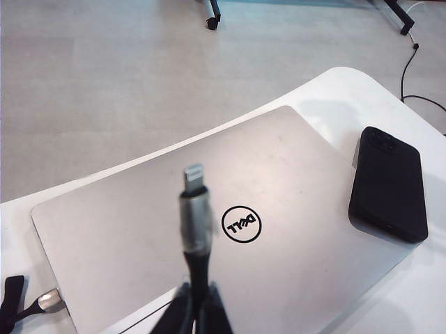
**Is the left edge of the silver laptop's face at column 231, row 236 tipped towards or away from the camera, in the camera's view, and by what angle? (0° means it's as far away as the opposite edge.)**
Towards the camera by 10°.

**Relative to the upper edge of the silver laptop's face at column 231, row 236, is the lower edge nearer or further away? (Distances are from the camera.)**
Nearer.

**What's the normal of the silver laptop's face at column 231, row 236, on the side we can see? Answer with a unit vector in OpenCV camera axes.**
(0.13, -0.59, -0.80)

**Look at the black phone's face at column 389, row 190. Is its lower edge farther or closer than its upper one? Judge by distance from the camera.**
Closer.

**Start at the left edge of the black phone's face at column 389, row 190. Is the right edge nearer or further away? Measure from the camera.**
Further away.

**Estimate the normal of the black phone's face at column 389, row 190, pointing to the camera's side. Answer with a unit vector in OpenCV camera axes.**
(0.27, -0.66, -0.71)

